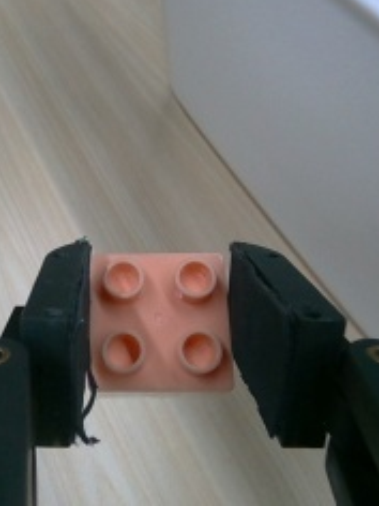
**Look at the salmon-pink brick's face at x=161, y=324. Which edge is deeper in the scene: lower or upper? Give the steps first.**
Normal (right, down, forward): x=0.14, y=-0.34, z=-0.93
Result: the upper edge

